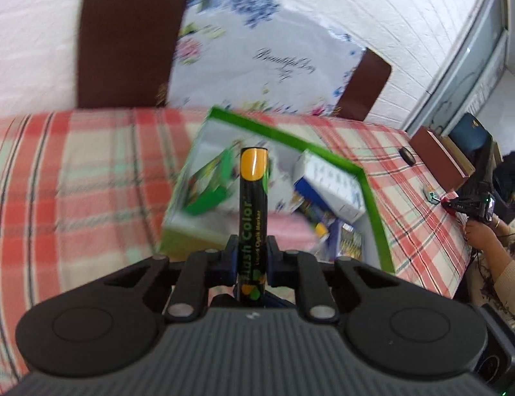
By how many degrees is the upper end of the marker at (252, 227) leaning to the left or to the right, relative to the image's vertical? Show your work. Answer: Ends: upper (255, 147); lower (250, 306)
Result: To the right by 2 degrees.
